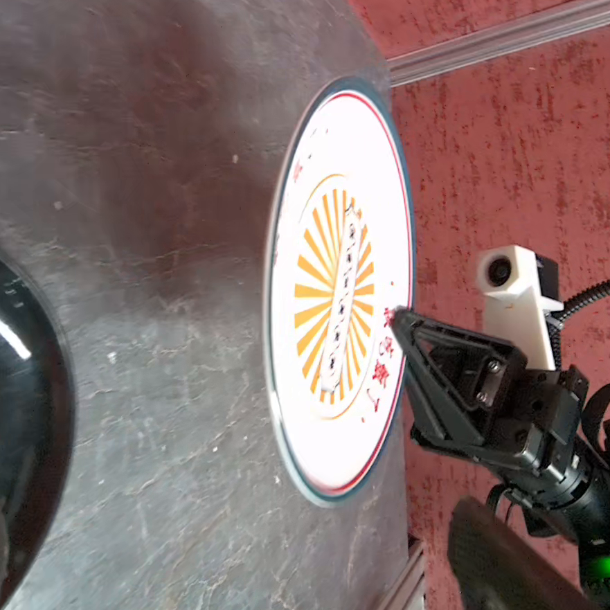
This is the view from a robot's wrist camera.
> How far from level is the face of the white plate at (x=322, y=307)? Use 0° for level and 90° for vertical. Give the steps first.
Normal (right, down, forward): (0.90, 0.06, -0.44)
Up: (0.90, -0.03, -0.43)
Result: 5 degrees
